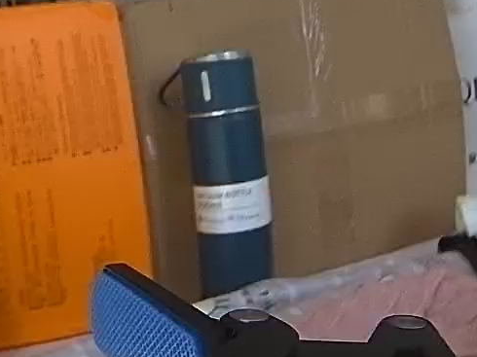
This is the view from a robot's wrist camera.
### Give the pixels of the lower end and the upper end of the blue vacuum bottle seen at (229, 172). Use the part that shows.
(236, 292) and (215, 52)

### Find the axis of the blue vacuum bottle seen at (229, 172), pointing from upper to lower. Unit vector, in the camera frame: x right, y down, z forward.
(0.10, 0.99, 0.13)

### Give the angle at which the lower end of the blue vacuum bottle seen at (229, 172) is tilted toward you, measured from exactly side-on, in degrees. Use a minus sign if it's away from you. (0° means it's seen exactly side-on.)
-7

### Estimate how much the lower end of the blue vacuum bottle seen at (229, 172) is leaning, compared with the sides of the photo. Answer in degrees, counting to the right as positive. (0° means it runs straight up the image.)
5

